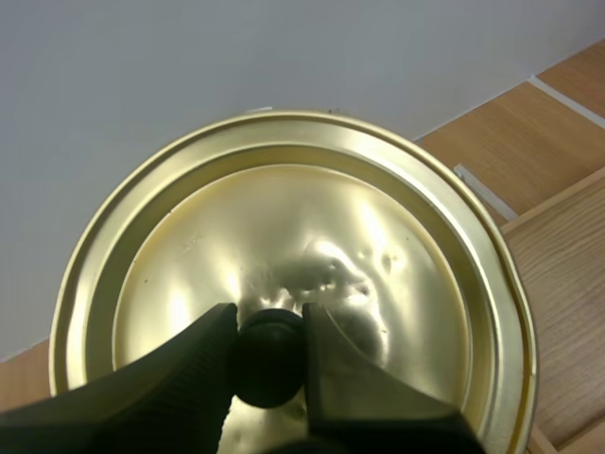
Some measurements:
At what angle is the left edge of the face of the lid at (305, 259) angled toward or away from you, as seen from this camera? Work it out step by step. Normal (right, down, forward): x=-0.11, y=-0.07, z=-0.99
Result: 6 degrees away
